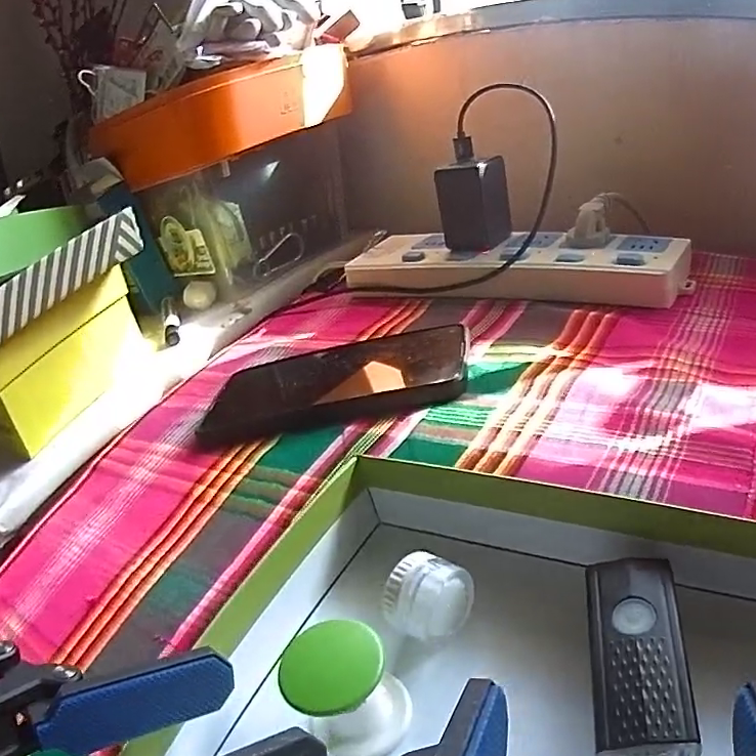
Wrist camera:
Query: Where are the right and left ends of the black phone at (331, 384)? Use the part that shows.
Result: (471, 359) and (194, 417)
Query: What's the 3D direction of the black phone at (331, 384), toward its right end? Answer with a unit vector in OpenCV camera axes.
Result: x=0.96, y=-0.16, z=-0.23
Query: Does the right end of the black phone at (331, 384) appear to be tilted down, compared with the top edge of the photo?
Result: No
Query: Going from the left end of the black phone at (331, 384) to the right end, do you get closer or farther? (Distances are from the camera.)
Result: Closer
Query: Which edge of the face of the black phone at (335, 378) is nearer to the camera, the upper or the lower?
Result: Lower
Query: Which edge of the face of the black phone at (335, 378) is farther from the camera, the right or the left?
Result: Left
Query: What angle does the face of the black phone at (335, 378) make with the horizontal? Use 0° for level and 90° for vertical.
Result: 0 deg
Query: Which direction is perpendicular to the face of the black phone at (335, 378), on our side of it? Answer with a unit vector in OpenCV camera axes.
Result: x=-0.26, y=-0.85, z=-0.45
